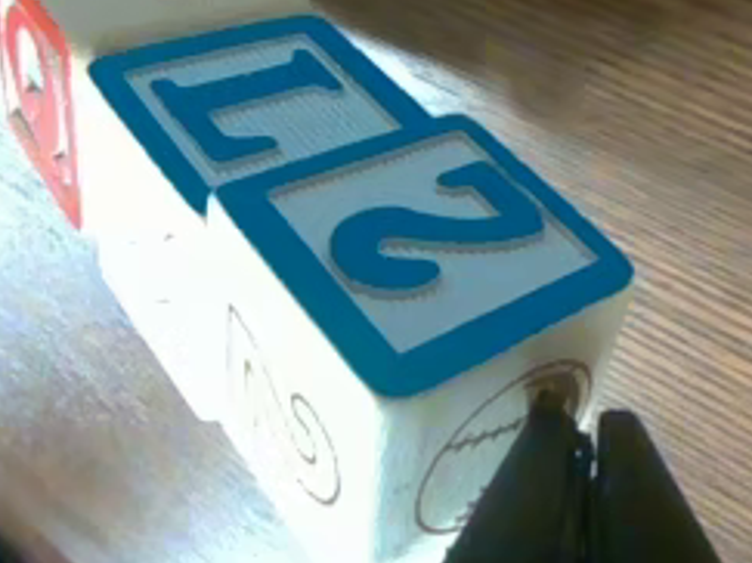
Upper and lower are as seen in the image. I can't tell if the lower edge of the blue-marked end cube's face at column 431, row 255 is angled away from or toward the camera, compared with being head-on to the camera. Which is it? Toward.
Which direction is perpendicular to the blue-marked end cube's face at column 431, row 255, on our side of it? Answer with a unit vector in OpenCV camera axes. [0.05, -0.69, -0.72]
